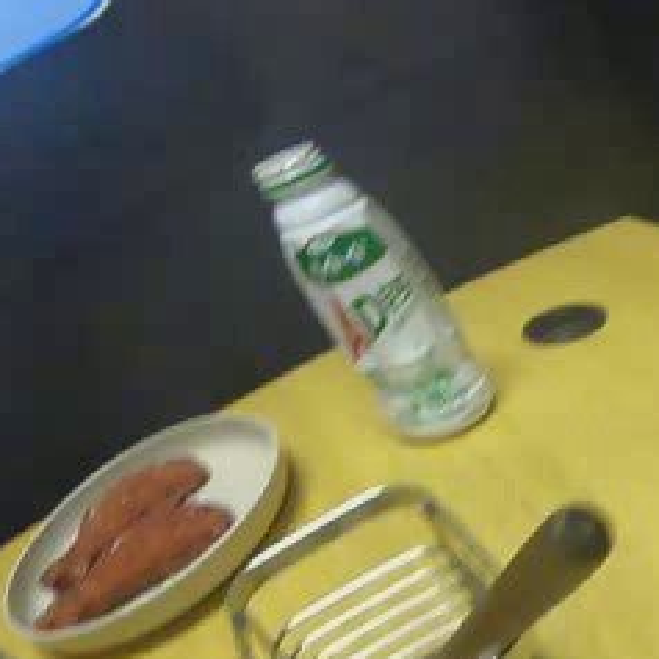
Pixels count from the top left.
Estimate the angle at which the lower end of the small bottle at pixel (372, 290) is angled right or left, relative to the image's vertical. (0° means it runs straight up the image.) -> 31 degrees right.
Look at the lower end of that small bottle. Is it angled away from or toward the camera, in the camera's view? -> Away from the camera.
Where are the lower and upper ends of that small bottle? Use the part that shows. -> (454, 436) and (283, 150)
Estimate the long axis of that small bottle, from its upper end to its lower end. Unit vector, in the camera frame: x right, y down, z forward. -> (0.44, 0.86, 0.26)
